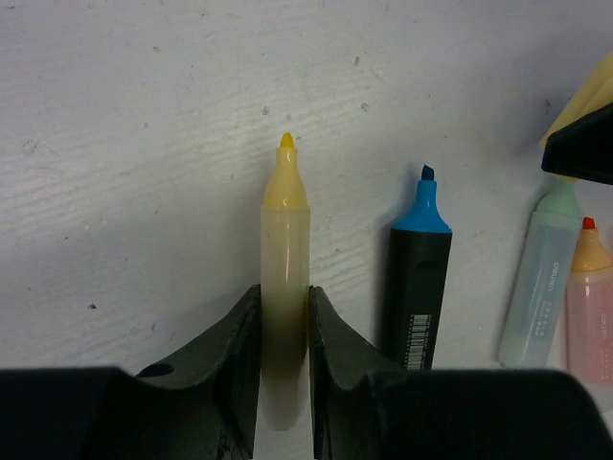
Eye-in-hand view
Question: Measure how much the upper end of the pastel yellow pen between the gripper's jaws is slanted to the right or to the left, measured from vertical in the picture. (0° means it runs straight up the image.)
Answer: 1° right

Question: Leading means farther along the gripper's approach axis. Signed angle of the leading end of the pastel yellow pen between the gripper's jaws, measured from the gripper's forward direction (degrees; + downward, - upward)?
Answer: -43

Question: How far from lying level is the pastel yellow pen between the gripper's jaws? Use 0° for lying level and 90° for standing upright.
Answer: 4°

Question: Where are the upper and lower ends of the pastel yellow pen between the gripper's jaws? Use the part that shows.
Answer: x=287, y=133 and x=281, y=429

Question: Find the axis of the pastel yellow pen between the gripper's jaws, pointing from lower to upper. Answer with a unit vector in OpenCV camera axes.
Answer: (0.02, -1.00, -0.01)

